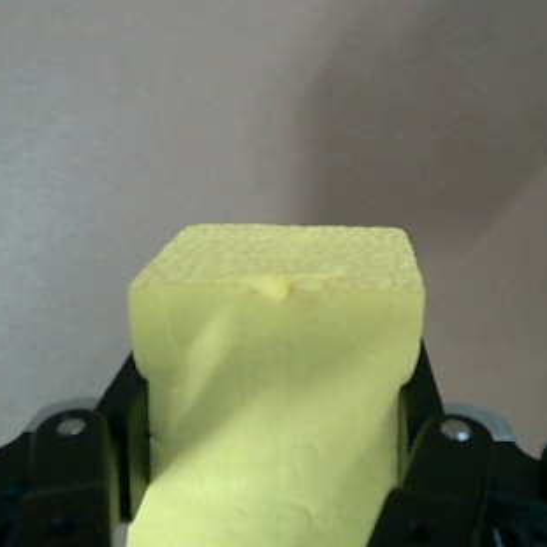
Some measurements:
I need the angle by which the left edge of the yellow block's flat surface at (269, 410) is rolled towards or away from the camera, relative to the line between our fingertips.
1 deg towards.
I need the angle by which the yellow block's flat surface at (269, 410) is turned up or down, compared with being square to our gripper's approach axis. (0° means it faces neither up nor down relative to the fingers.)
2 deg down.
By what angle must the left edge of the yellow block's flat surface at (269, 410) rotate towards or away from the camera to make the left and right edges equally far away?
Turn it 3 deg towards the camera.
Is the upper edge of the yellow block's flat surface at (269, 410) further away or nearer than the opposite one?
Nearer.
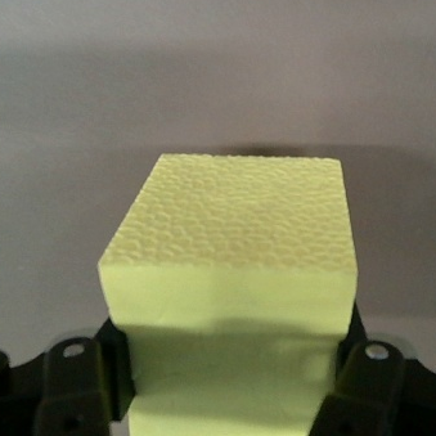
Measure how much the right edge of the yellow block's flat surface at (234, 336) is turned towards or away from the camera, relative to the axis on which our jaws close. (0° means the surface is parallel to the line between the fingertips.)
3 deg towards.
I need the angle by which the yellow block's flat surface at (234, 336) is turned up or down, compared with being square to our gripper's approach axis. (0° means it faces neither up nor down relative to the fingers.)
18 deg down.
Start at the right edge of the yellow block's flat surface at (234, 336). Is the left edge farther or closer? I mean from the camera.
Farther.
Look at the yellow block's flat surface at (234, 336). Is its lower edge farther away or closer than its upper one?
Farther away.
